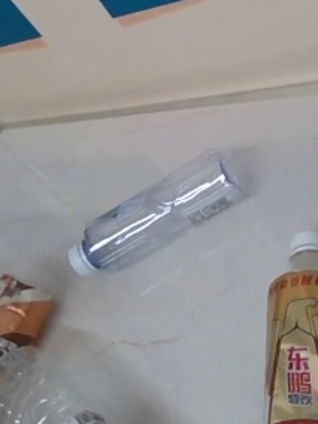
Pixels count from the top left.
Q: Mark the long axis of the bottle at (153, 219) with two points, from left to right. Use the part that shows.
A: (73, 268) and (230, 172)
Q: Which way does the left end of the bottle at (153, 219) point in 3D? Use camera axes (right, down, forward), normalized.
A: x=-0.83, y=0.51, z=0.25
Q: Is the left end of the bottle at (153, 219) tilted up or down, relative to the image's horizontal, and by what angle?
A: 32 degrees down
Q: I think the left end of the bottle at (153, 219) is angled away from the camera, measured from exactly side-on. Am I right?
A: yes
